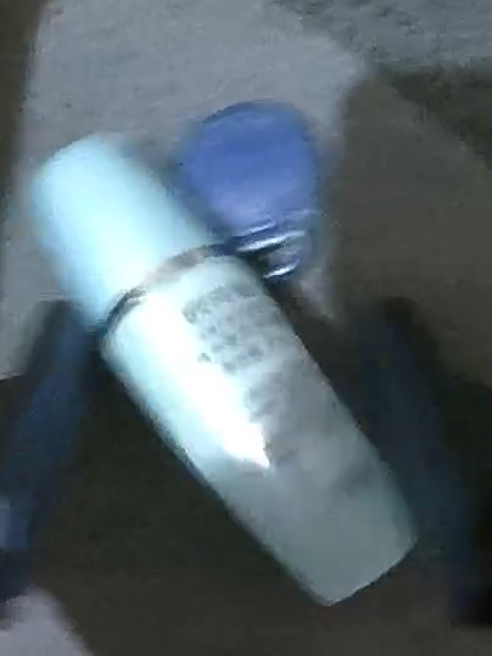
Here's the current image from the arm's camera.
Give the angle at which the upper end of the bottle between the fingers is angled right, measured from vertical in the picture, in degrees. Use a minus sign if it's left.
-36
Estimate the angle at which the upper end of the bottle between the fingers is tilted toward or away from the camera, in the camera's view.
Away by 8°.
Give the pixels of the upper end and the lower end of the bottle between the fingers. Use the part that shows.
(62, 150) and (377, 577)
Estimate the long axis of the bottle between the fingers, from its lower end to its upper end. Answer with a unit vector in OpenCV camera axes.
[-0.59, -0.79, 0.15]
